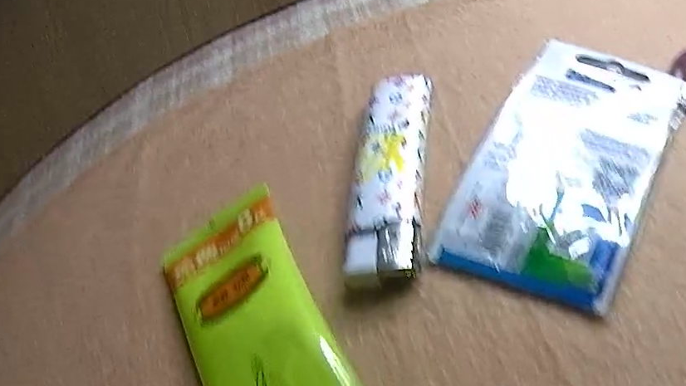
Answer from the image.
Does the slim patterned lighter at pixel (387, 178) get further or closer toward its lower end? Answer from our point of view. closer
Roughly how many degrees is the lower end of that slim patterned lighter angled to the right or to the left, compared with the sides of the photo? 7 degrees to the left
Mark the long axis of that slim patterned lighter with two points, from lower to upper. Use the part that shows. (378, 287) and (404, 72)
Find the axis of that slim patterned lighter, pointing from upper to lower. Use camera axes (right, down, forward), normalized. [-0.09, 0.80, -0.59]
